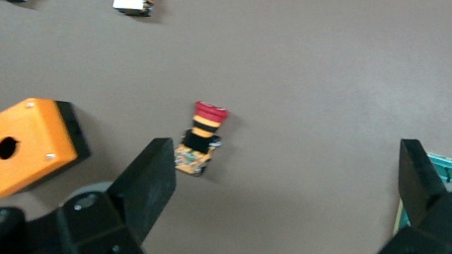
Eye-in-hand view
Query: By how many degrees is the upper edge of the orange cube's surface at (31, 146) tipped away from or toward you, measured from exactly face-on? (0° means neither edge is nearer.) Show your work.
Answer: Normal (right, down, forward): (-0.19, -0.01, -0.98)
Result: away by 1°
